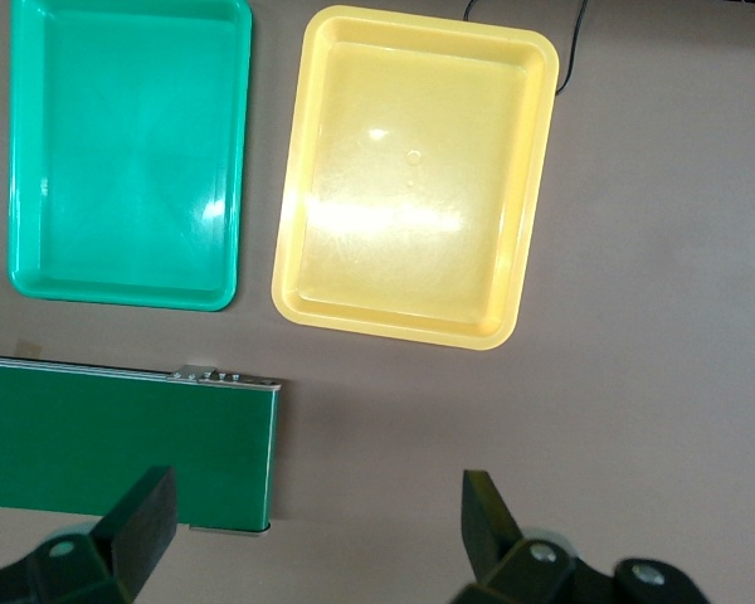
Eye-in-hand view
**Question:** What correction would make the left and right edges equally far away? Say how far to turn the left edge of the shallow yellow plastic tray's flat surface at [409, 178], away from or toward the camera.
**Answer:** turn it 5 degrees away from the camera

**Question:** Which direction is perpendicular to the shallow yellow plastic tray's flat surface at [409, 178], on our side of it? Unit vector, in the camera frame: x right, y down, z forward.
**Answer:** [0.02, 0.08, -1.00]

